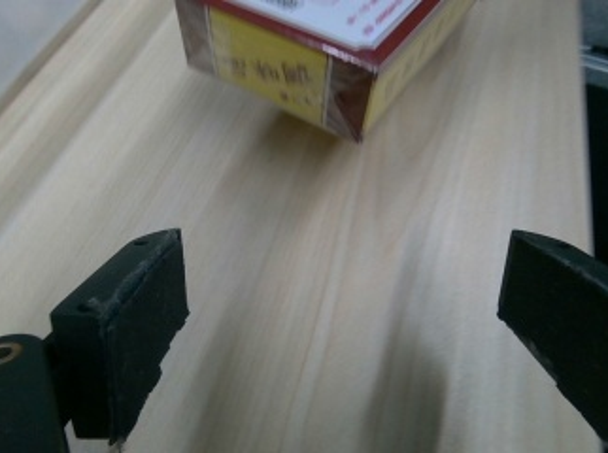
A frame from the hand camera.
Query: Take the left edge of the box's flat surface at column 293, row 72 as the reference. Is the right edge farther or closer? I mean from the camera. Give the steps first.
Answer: Normal (right, down, forward): x=-0.52, y=0.67, z=-0.53
Result: closer
